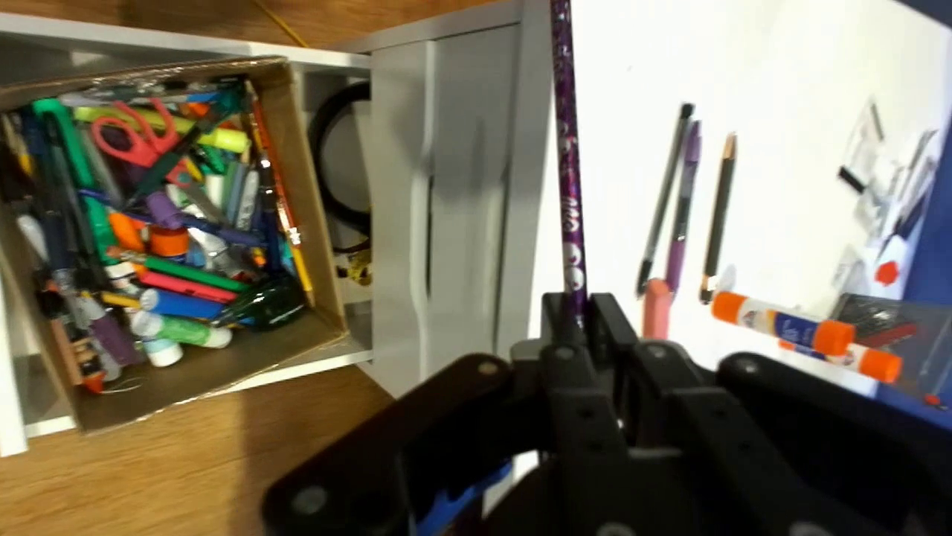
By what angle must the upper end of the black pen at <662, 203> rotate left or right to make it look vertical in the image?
Turn it left by 14°.
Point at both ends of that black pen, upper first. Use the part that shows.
<687, 103> and <638, 297>
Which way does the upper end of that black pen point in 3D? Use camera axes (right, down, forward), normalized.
[0.20, -0.97, -0.14]
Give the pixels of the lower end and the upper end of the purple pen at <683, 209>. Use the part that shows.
<670, 293> and <697, 120>
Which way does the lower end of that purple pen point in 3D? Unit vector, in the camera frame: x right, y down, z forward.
[-0.06, 0.97, 0.24]
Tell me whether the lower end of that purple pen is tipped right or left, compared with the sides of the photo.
Left.
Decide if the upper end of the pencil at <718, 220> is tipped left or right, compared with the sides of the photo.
Right.
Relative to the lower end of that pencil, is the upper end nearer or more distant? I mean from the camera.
Nearer.
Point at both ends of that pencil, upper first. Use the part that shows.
<733, 132> and <704, 304>
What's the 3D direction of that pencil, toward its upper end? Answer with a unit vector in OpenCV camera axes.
[0.04, -0.96, -0.27]
